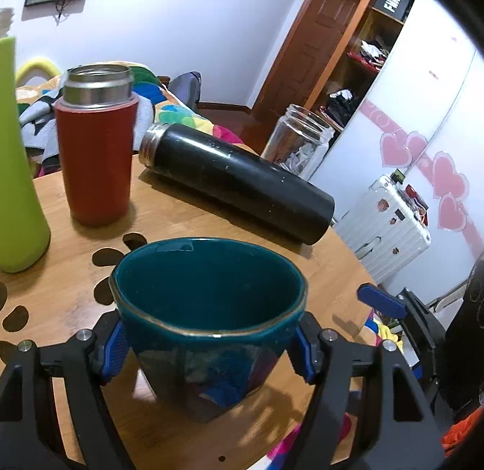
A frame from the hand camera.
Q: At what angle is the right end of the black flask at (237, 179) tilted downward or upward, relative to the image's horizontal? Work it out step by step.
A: Ends: right (328, 228); left (143, 138)
Result: 26 degrees downward
